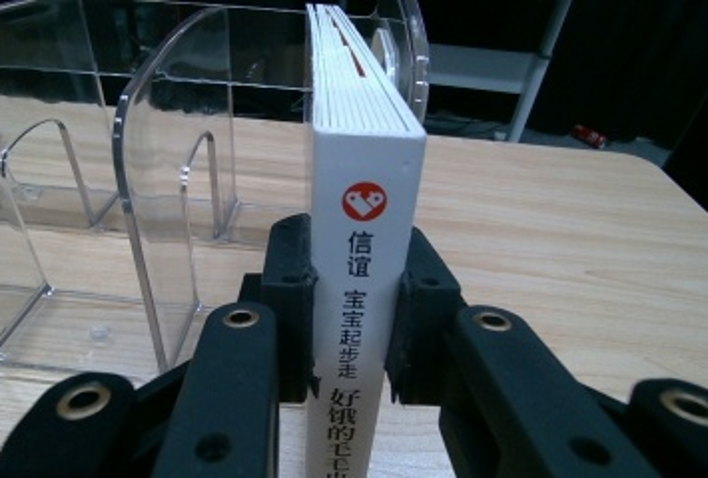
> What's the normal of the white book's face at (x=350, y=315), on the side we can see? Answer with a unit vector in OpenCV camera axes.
x=0.10, y=0.47, z=-0.88
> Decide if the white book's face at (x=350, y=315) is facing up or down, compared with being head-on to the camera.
down
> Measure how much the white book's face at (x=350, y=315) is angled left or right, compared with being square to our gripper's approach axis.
0 degrees
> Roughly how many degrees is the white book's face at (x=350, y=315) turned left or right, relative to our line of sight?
6 degrees right
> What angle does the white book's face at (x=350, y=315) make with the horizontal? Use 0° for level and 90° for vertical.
79 degrees
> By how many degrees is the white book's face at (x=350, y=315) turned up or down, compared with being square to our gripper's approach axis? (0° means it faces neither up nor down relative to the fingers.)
10 degrees down
